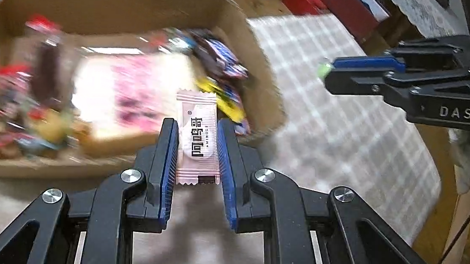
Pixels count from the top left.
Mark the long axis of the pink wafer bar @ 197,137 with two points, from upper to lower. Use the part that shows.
196,89 and 198,184

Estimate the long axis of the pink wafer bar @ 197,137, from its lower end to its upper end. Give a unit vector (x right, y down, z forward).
(-0.08, -0.97, 0.24)

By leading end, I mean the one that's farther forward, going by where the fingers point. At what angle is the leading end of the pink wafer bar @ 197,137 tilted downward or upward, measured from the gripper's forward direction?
44° up

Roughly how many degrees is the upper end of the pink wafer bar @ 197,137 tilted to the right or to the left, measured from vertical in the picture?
1° left

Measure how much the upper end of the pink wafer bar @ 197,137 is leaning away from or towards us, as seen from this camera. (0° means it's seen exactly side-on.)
14° away

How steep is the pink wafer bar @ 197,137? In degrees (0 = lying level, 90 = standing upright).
9°

